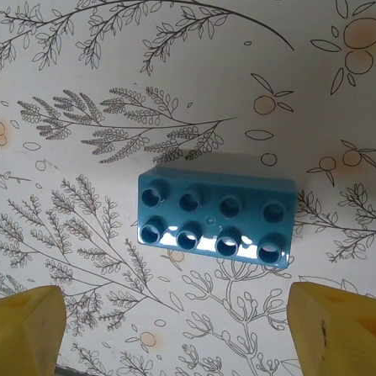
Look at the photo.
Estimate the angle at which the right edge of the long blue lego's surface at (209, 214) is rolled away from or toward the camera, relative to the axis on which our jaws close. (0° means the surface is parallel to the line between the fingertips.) 17 degrees toward the camera
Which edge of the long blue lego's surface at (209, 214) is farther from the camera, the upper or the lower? The lower edge
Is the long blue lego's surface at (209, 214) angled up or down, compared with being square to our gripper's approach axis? Up
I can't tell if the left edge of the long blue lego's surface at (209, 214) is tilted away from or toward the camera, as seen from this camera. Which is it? Away from the camera
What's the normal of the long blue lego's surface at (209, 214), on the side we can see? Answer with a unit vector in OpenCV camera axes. (-0.24, 0.23, -0.94)
